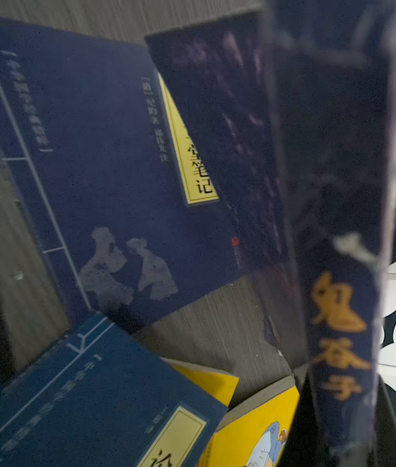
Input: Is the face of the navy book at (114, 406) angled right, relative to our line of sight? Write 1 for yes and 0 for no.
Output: 1
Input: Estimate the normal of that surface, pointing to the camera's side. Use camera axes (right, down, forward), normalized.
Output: x=0.54, y=0.00, z=-0.84
